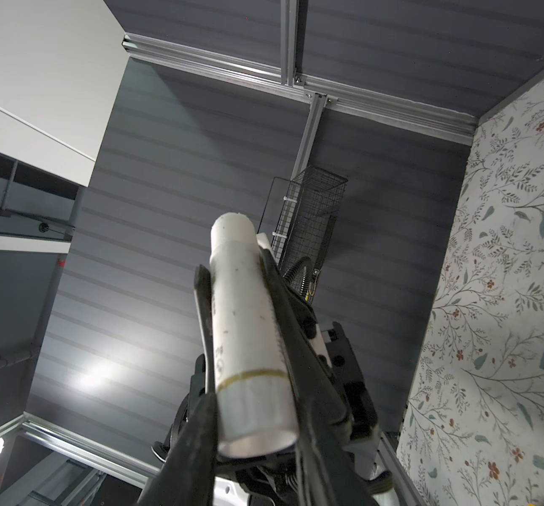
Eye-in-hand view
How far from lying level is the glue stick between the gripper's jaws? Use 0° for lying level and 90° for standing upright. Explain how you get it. Ends: lower (x=261, y=456); upper (x=229, y=212)
Axis, upper to lower (right, down, forward): (0.19, 0.73, -0.66)
Up: (-0.96, -0.28, 0.05)
Result: 25 degrees
